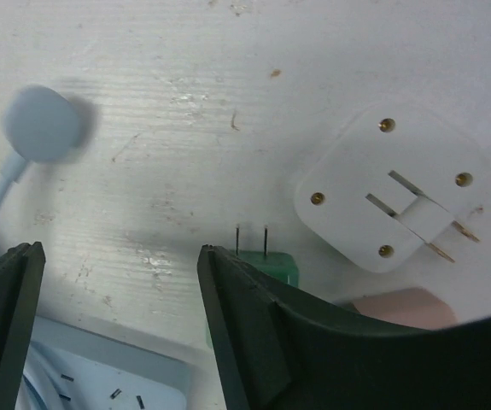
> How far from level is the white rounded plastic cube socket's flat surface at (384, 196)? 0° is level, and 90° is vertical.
0 degrees.
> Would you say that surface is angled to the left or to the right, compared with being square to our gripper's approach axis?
Left.
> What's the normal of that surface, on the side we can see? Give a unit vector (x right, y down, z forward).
[0.02, 0.15, -0.99]
